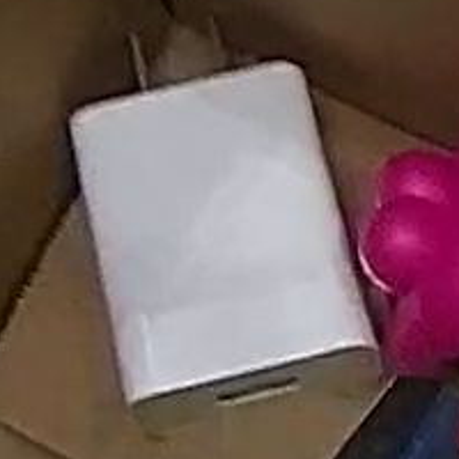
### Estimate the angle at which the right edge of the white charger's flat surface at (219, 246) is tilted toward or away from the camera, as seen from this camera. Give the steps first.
Normal (right, down, forward): x=-0.14, y=-0.25, z=-0.96
Result: 9 degrees toward the camera

